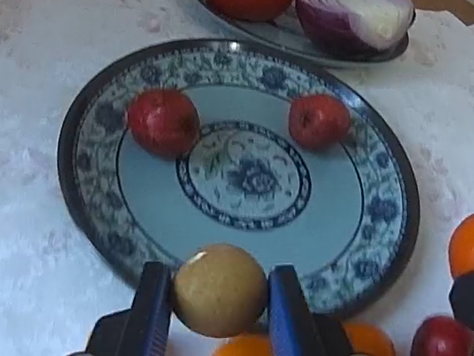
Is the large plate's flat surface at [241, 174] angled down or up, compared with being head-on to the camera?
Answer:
up
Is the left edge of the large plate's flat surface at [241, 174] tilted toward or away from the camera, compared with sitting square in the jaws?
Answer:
toward
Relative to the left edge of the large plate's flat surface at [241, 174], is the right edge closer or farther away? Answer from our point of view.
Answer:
farther away
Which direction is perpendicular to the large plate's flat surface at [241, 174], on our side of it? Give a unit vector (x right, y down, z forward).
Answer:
[0.23, -0.61, -0.76]
